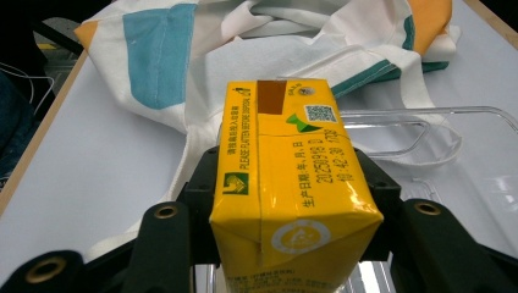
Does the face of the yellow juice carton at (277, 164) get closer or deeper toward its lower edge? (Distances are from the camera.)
Closer
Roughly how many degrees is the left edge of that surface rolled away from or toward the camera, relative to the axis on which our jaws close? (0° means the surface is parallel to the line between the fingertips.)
0°
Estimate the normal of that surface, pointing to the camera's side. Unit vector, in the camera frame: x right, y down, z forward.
x=0.01, y=-0.75, z=-0.66
